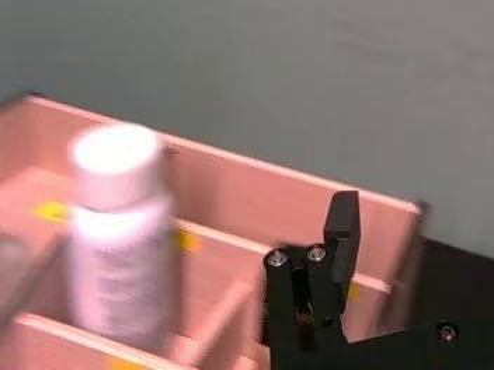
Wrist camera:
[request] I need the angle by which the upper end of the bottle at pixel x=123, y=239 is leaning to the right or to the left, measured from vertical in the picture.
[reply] to the left by 5°
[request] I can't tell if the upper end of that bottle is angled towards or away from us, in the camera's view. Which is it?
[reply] towards us
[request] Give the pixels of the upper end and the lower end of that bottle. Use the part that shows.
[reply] x=113, y=125 and x=132, y=364
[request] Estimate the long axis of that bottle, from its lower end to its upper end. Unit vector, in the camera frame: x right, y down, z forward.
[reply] [-0.04, -0.84, -0.54]
